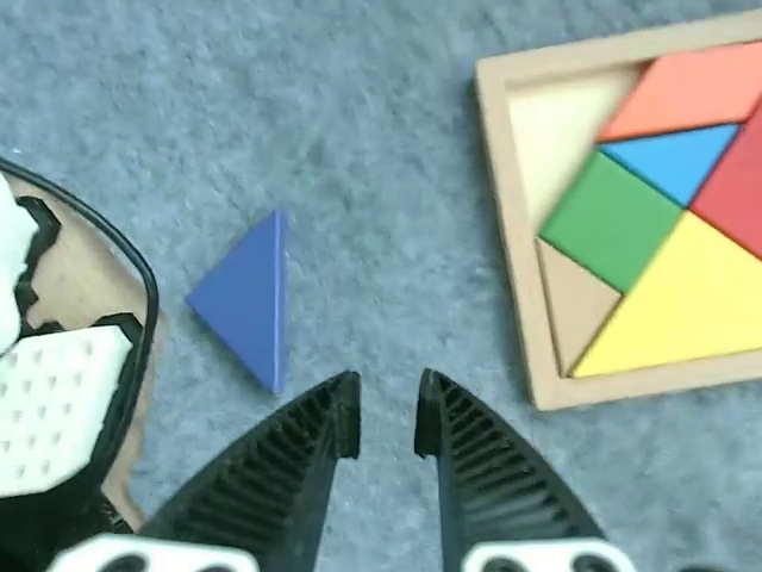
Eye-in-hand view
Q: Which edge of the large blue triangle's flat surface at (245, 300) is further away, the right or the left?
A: the left edge
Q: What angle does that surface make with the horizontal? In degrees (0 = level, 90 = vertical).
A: 1°
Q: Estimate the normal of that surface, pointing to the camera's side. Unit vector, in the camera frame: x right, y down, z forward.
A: (-0.09, -0.01, -1.00)
